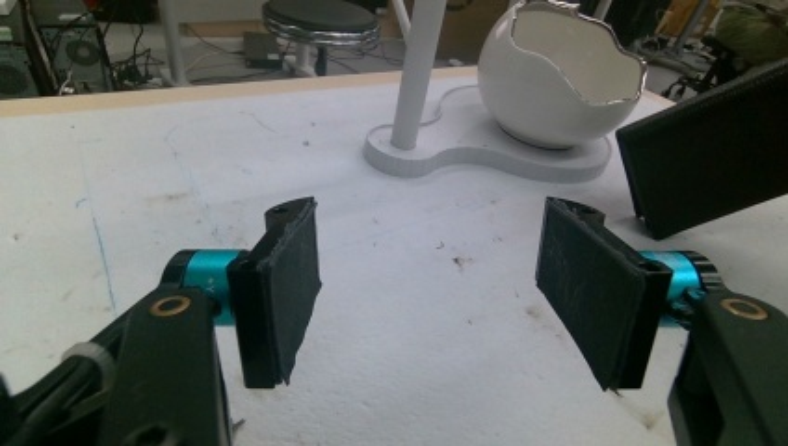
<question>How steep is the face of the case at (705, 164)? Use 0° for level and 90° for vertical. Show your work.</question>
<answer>Normal (right, down, forward): (-0.37, 0.40, -0.84)
Up: (0.17, -0.76, -0.63)
Result: 81 degrees</answer>
